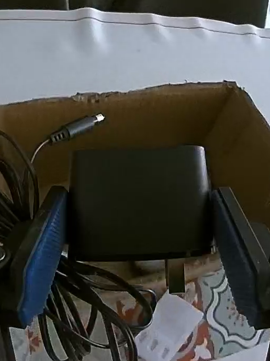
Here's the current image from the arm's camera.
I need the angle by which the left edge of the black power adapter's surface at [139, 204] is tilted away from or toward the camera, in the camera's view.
toward by 2°
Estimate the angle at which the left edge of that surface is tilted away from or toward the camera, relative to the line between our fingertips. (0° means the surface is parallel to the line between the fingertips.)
toward by 2°
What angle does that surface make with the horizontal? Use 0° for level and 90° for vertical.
21°
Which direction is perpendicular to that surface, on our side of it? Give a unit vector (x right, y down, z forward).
[0.03, -0.14, -0.99]
